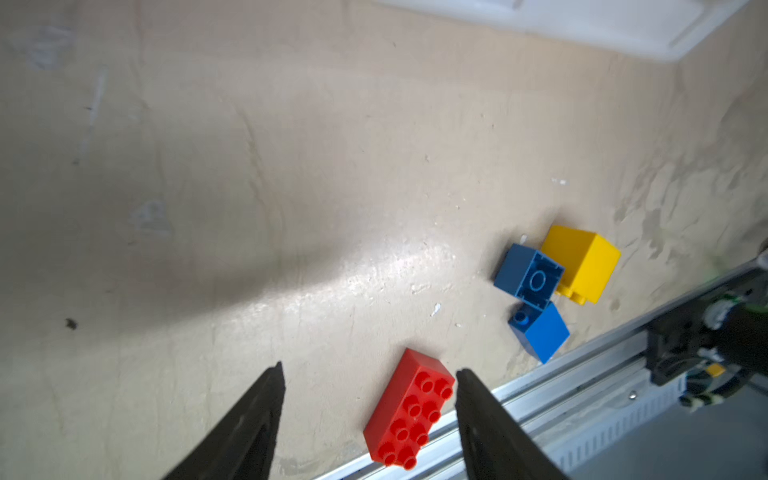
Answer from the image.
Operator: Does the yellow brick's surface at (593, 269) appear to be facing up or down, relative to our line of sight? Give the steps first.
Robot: Normal (right, down, forward): (0.34, 0.23, -0.91)
Result: Down
